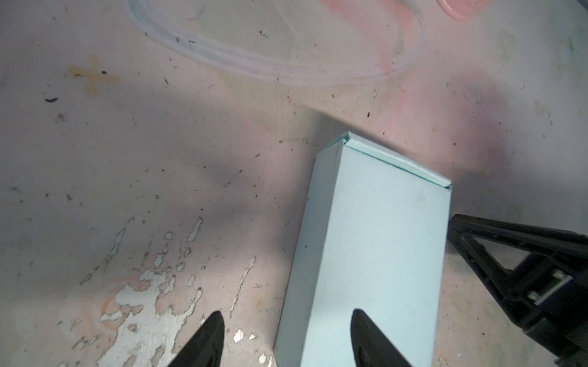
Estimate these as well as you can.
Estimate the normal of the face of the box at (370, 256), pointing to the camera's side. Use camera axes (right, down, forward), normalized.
[0.34, -0.13, -0.93]
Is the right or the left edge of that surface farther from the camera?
The right edge.
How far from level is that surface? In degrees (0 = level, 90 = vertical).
2 deg.
